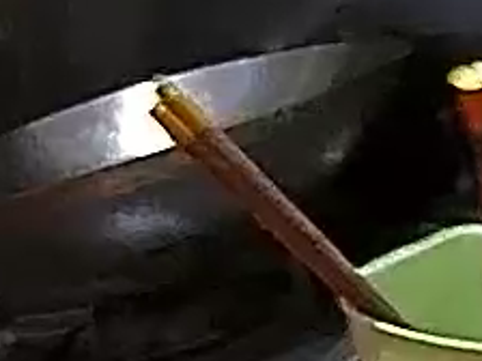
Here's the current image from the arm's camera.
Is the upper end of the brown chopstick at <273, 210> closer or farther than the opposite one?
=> Closer.
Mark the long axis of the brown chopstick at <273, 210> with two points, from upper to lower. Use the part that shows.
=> <153, 87> and <397, 333>
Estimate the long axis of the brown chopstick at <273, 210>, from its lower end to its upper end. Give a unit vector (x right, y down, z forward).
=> (-0.69, -0.67, -0.27)
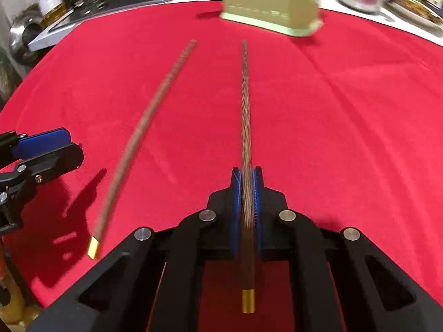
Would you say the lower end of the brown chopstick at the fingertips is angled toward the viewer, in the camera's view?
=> Yes.
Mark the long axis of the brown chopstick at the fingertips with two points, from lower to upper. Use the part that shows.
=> <249, 313> and <244, 40>
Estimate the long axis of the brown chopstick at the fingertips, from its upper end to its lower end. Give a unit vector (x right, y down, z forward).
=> (-0.05, 0.88, -0.47)
